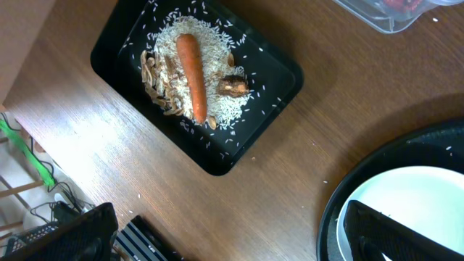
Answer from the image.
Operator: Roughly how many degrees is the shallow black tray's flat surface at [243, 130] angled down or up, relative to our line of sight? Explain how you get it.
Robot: Normal (right, down, forward): [-0.21, 0.18, -0.96]
Result: down by 10 degrees
